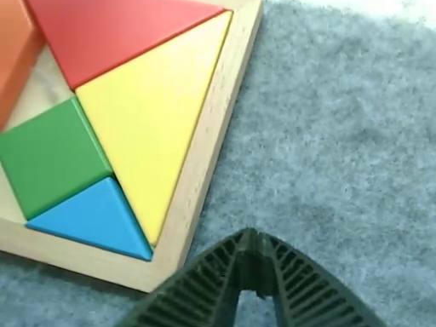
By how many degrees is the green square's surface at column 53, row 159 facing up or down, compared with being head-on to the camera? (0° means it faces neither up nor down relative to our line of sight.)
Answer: 15° up
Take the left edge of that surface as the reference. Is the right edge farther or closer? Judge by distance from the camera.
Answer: closer
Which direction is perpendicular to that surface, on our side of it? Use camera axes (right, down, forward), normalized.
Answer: (-0.17, -0.22, -0.96)
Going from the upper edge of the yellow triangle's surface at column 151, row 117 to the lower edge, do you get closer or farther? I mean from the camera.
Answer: closer
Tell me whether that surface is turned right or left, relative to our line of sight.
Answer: left
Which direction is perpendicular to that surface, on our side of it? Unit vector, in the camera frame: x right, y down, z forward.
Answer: (-0.15, -0.22, -0.96)
